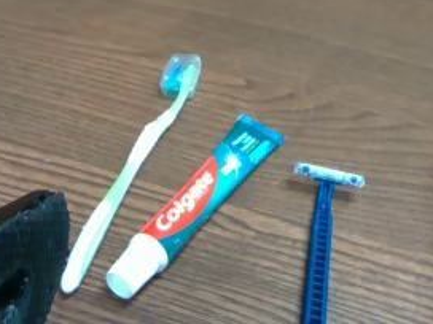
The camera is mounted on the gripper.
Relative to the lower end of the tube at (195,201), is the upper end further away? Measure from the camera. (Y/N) Y
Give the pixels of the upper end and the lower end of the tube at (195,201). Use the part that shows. (267,121) and (113,292)
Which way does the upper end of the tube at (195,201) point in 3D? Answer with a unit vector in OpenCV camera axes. [0.50, -0.53, 0.68]
